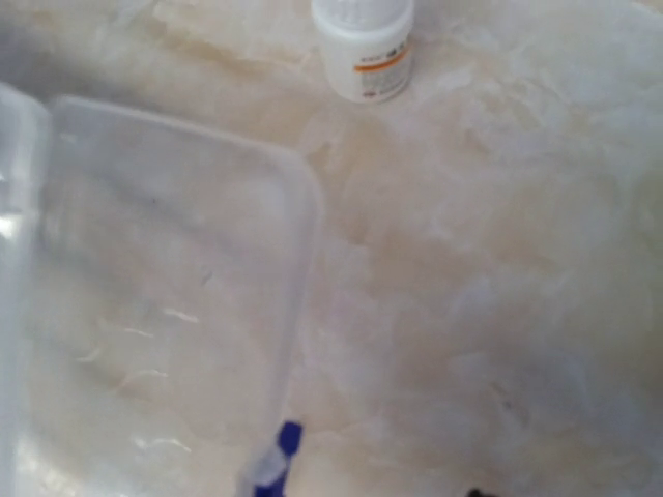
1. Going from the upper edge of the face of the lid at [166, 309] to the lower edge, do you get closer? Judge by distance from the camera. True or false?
true
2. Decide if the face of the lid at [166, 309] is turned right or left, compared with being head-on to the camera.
left
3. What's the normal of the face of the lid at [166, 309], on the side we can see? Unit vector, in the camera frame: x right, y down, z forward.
(-0.10, -0.26, -0.96)
